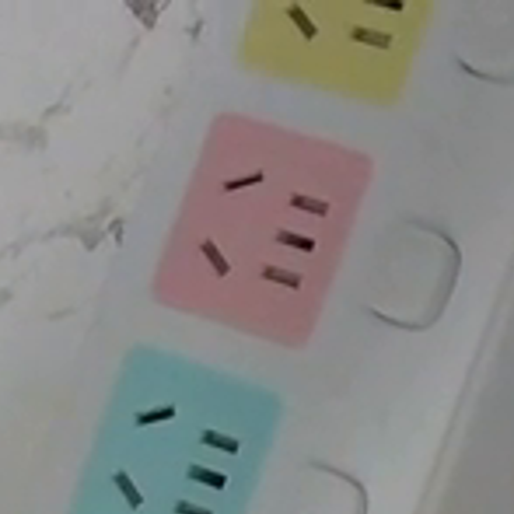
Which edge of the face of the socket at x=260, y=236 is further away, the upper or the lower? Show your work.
Normal (right, down, forward): (-0.61, -0.38, -0.70)
Result: Upper
